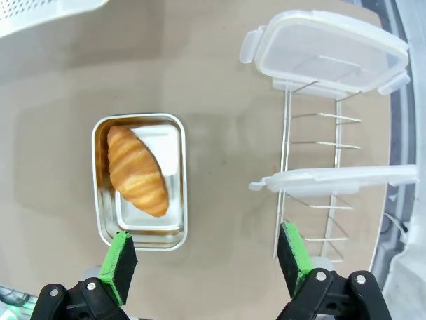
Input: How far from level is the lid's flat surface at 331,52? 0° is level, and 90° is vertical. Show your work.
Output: Normal (right, down, forward): x=-0.07, y=0.99, z=-0.10
Up: x=0.03, y=0.08, z=-1.00
Result: 80°.
